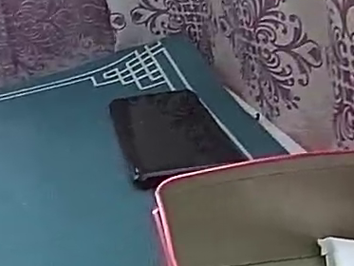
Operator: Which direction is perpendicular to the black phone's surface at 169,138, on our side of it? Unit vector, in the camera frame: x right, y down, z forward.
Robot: [-0.10, -0.92, -0.39]
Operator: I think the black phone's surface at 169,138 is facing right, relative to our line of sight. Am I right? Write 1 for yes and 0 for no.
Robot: 0
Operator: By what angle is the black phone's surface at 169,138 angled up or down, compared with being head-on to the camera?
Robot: up by 67 degrees
